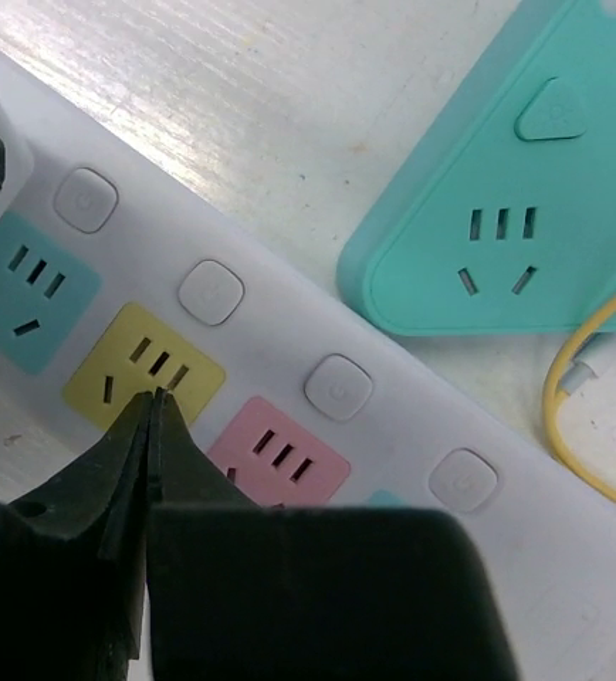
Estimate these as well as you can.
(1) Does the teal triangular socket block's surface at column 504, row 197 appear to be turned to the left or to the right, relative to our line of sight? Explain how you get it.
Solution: Normal (right, down, forward): x=0.11, y=0.26, z=-0.96
Result: right
